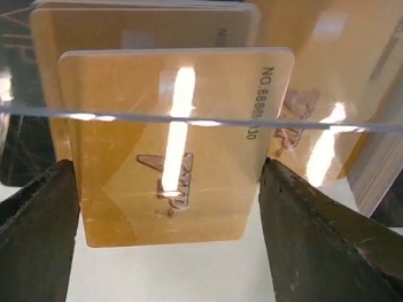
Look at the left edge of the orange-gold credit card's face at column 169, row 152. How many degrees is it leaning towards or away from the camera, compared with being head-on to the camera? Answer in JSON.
{"direction": "towards", "degrees": 8}
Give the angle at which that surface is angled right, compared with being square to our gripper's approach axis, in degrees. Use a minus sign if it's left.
5
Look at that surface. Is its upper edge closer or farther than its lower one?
Closer
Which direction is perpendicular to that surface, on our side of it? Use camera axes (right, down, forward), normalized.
(0.14, 0.73, -0.67)
